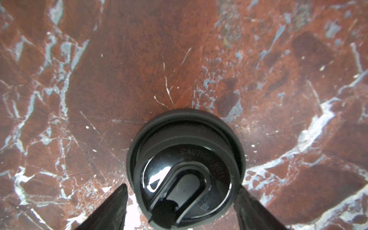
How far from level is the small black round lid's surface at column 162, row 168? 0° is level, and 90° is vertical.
5°.
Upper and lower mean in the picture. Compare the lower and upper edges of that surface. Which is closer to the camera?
Upper.
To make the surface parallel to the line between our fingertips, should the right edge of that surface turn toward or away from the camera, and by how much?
0°.
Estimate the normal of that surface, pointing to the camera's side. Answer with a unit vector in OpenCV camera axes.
[0.03, 0.23, -0.97]
